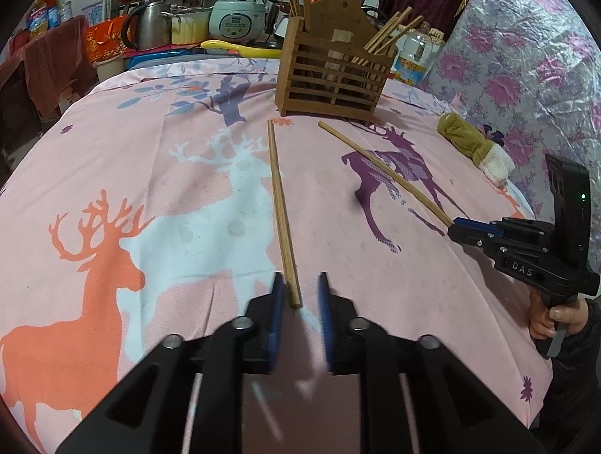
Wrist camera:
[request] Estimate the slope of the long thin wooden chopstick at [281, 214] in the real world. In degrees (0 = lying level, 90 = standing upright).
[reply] 0 degrees
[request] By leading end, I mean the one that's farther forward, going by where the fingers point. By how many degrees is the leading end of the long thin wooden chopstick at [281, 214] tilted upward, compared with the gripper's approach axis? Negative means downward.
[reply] 37
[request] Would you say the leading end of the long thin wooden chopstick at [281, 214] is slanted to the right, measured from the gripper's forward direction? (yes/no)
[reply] no
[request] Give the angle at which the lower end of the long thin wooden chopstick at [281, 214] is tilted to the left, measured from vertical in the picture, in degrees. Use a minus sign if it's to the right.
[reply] -8
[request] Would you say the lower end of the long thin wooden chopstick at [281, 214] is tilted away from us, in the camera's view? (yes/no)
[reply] no
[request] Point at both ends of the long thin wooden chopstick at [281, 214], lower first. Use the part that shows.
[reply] [295, 309] and [269, 119]
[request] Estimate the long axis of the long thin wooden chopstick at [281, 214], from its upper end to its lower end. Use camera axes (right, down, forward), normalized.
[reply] (0.16, 0.79, -0.59)
